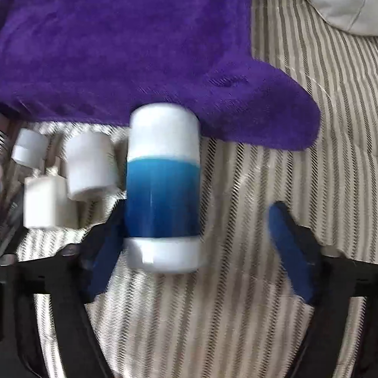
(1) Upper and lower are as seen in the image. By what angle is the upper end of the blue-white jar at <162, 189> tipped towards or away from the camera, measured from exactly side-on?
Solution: Away by 6°.
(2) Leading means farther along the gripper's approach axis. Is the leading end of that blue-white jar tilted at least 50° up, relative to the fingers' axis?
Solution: Yes.
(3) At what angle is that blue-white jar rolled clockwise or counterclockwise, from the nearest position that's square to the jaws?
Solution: Counterclockwise by 3°.
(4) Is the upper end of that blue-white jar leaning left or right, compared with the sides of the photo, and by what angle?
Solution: Left by 1°.
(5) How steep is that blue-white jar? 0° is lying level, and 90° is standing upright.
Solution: 6°.
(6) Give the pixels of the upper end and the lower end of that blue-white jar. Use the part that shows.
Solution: <162, 103> and <165, 273>
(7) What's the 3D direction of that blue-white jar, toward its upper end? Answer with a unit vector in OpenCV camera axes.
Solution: x=-0.03, y=-1.00, z=0.08
